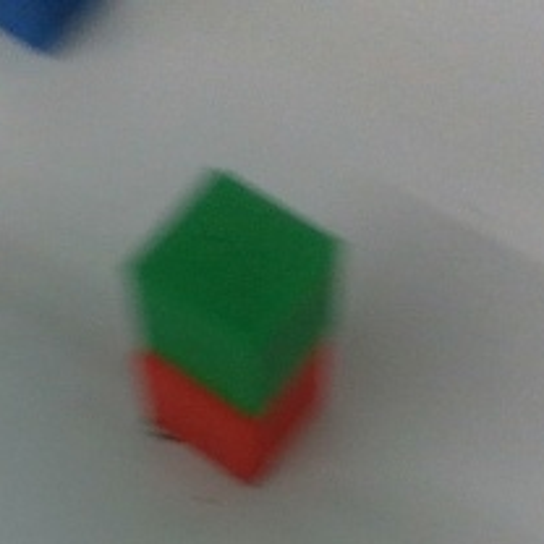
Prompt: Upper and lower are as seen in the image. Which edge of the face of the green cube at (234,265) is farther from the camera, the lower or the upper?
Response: upper

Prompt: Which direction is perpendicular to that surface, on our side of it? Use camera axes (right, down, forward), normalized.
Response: x=0.02, y=-0.50, z=-0.87

